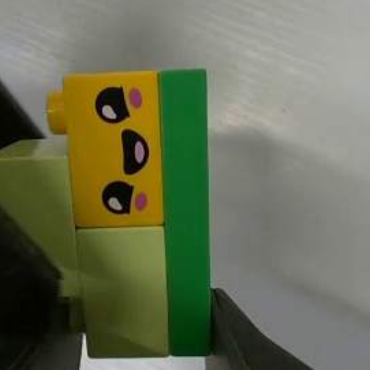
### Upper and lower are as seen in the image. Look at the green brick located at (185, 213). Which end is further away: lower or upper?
Lower

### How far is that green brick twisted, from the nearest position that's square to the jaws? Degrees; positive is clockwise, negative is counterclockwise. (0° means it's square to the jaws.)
-2

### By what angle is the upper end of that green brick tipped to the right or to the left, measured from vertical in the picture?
1 degree left

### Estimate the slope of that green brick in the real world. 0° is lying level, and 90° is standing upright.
12 degrees

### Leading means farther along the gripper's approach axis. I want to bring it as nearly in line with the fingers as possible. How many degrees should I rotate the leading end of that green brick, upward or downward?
Turn it 57 degrees down

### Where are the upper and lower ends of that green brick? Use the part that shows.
(183, 69) and (187, 355)

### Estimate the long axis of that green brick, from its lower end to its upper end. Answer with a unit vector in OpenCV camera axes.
x=-0.02, y=-0.98, z=-0.20

